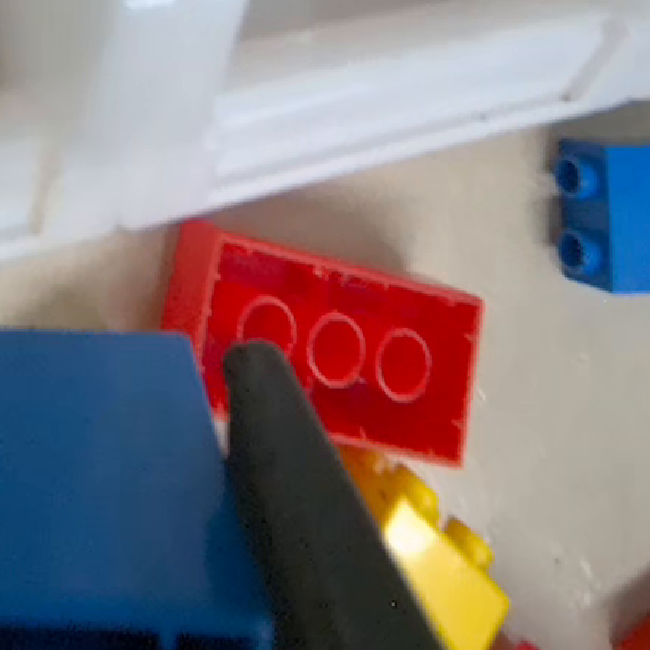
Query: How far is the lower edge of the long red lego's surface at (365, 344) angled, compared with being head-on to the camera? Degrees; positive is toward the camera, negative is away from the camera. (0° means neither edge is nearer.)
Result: -15
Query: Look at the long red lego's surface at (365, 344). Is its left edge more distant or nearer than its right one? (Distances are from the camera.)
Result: nearer
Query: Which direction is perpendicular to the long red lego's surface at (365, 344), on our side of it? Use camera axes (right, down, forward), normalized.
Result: x=0.46, y=0.21, z=-0.86
